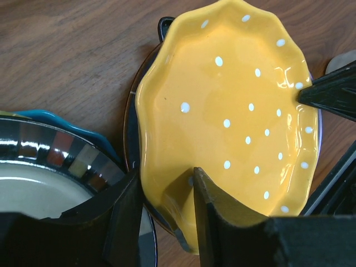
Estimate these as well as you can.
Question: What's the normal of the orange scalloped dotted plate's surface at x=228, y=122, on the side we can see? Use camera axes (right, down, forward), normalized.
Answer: (0.51, 0.00, -0.86)

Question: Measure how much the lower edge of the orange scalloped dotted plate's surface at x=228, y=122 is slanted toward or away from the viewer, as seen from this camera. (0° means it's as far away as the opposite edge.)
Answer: toward by 3°

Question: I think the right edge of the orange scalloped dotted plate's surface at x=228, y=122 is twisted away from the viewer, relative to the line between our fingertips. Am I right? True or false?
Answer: true

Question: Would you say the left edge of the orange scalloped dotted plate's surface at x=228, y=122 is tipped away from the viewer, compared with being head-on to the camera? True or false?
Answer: false

